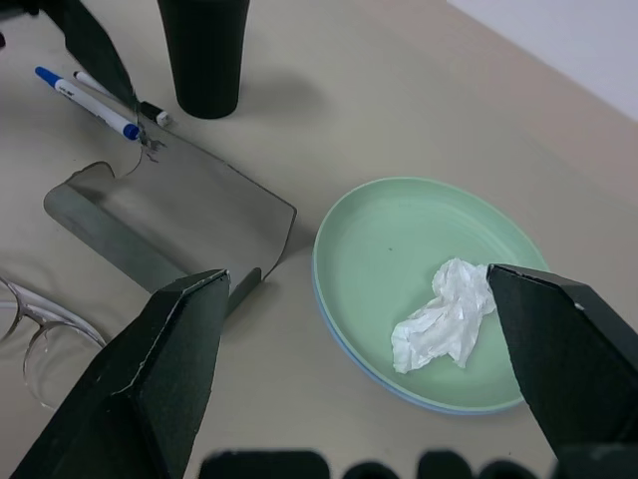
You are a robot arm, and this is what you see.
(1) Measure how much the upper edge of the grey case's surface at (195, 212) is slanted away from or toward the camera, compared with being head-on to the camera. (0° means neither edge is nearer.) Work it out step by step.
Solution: Normal (right, down, forward): [0.21, -0.59, -0.78]
Result: 40° away.
